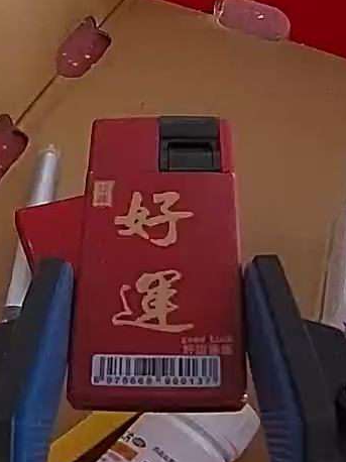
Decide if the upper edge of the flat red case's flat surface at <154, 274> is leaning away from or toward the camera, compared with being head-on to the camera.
Away
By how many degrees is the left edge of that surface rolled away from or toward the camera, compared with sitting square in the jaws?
3° away
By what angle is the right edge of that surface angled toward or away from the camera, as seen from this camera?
3° toward
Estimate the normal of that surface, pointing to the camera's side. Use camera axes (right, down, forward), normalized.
(-0.02, -0.52, -0.86)
